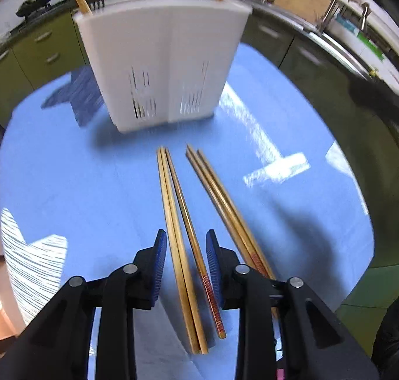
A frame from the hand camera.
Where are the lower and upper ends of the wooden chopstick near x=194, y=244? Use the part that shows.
x=223, y=338 and x=166, y=148

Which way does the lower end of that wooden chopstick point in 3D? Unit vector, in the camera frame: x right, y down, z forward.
x=0.30, y=0.91, z=-0.27

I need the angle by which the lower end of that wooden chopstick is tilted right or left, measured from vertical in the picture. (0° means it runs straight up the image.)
right by 17 deg

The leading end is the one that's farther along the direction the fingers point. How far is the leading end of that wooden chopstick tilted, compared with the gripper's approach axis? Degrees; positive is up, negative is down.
57

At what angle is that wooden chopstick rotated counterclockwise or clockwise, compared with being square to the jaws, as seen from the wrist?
counterclockwise by 19 deg

